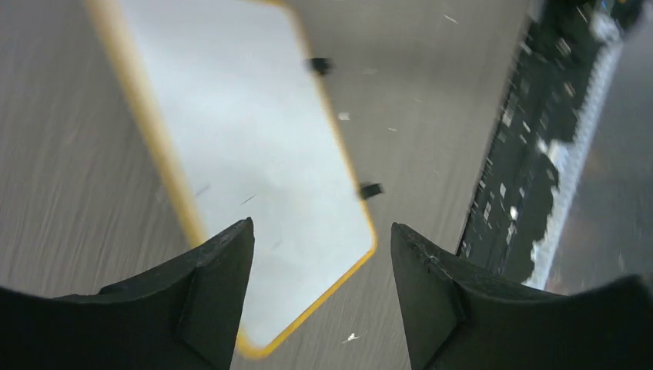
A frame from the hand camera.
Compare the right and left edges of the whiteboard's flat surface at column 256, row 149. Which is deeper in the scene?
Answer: right
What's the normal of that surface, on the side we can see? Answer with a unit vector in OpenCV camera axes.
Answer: [0.74, -0.16, -0.65]
